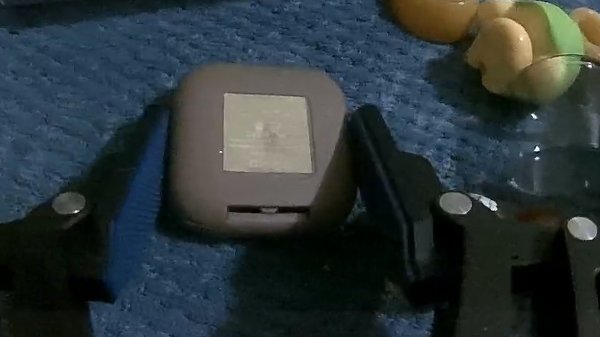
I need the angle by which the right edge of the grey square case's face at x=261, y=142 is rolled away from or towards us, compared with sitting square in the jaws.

away from us by 7°

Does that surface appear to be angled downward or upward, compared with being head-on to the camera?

upward

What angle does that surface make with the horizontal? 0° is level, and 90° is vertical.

1°

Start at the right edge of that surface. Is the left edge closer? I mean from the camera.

yep

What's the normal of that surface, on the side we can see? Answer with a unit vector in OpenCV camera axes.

(0.22, -0.34, -0.92)

